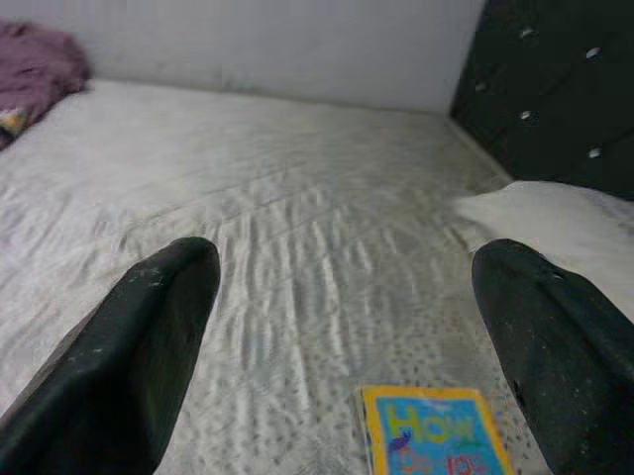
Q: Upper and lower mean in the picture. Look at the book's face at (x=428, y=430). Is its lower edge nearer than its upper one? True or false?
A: true
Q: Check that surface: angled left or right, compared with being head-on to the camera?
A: right
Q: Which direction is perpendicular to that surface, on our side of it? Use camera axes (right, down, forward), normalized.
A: (0.16, -0.79, -0.59)
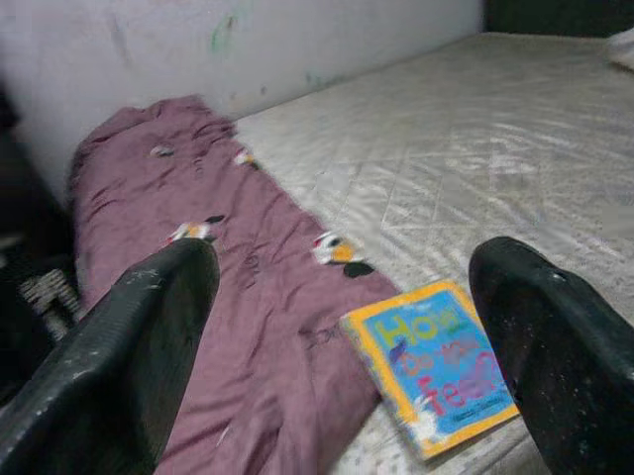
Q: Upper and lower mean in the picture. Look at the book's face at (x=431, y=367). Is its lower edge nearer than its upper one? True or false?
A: true
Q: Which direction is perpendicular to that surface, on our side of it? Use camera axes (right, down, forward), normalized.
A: (-0.03, -0.75, -0.67)
